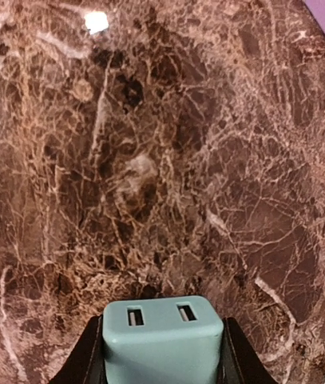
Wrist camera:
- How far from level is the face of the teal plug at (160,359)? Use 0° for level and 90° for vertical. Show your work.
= Normal (right, down, forward): (0.12, 0.02, -0.99)
Up: (0.18, 0.09, -0.98)
Result: 5 degrees
